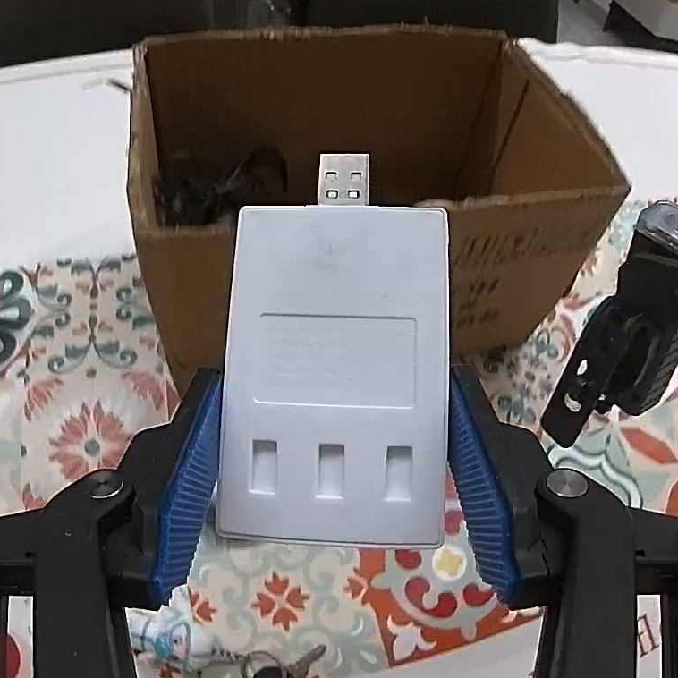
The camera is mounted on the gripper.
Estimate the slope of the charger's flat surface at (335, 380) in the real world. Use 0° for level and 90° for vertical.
24°
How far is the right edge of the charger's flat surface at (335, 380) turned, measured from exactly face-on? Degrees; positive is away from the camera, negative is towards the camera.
0
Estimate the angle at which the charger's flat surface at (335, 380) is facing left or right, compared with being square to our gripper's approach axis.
left by 1°
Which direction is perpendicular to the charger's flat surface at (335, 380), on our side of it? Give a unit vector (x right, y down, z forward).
[0.00, -0.13, -0.99]
